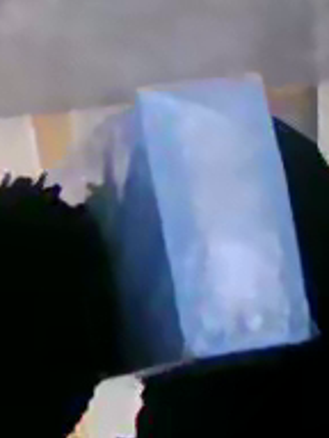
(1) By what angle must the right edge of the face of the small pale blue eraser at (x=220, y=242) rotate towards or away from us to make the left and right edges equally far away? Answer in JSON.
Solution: {"turn": "towards", "degrees": 15}
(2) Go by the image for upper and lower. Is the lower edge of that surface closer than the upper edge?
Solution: yes
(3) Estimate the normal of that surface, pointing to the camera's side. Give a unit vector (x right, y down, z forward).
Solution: (0.22, -0.27, -0.94)
